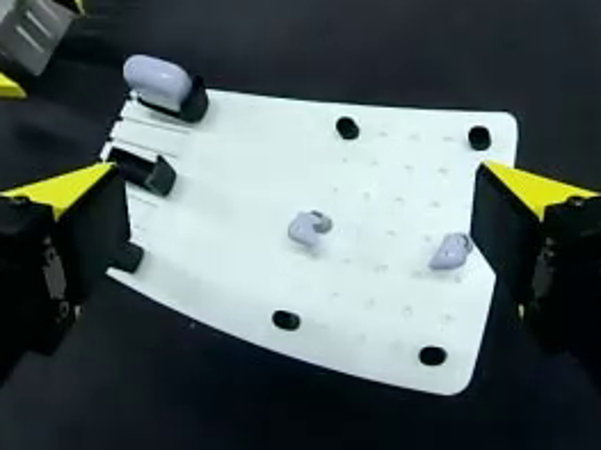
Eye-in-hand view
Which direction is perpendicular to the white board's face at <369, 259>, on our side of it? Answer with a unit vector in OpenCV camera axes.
(-0.38, -0.27, -0.88)
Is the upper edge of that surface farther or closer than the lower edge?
Farther
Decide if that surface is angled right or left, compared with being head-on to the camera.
Left
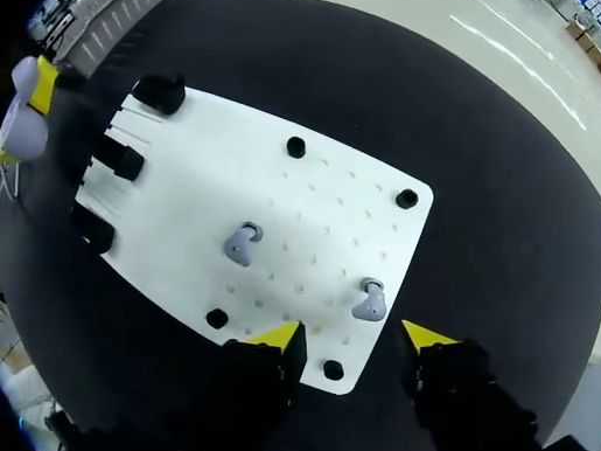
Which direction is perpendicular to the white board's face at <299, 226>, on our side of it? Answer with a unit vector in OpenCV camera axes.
(-0.04, -0.14, -0.99)
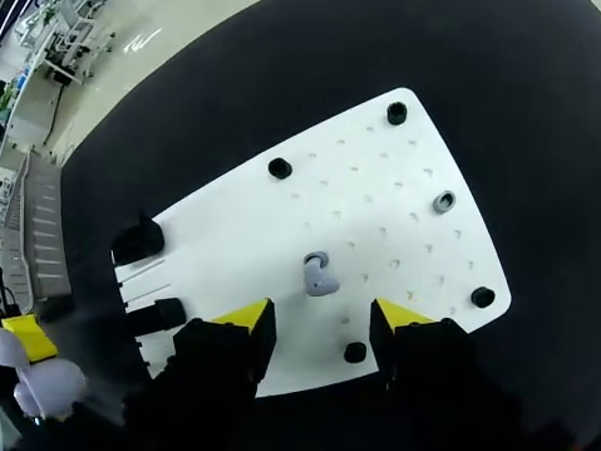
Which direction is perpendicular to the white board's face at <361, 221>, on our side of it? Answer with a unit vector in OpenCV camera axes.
(-0.30, -0.08, -0.95)
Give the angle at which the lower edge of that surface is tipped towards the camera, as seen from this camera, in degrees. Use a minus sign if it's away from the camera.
5
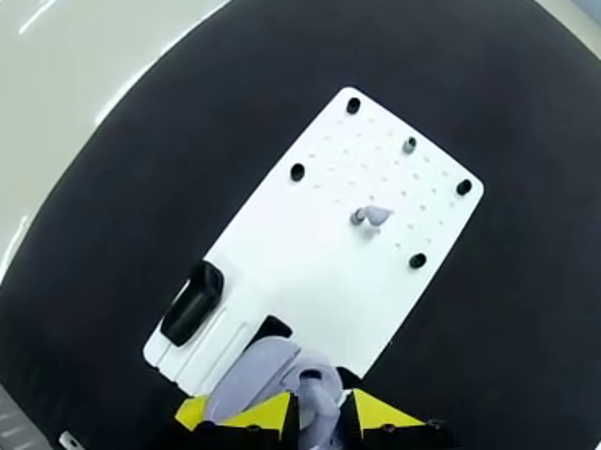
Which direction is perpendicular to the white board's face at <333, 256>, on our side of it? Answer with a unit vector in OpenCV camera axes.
(0.00, -0.21, -0.98)
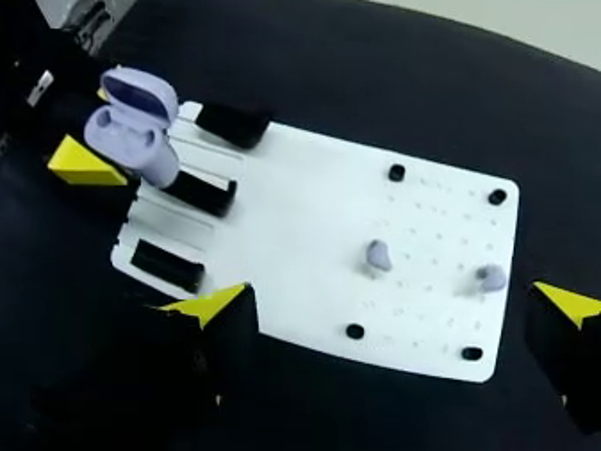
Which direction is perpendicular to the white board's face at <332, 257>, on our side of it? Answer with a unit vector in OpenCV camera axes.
(-0.12, -0.30, -0.95)
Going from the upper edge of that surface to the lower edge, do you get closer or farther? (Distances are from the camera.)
Closer
